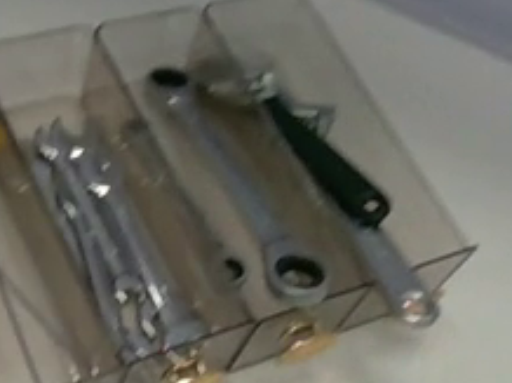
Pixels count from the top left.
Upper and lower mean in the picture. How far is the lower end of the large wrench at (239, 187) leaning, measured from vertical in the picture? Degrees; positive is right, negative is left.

33

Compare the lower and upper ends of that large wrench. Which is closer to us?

the lower end

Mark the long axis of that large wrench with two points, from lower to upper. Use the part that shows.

(315, 304) and (160, 66)

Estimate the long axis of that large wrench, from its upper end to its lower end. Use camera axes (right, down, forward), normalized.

(0.40, 0.58, -0.71)

